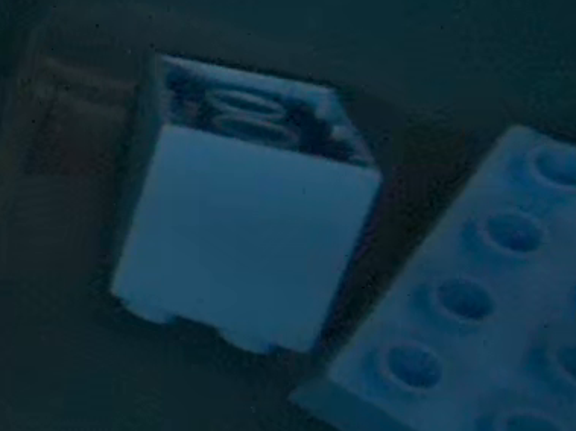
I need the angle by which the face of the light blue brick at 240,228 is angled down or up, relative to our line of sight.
25° down
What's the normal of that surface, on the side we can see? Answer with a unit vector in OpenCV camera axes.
(0.08, 0.40, -0.91)
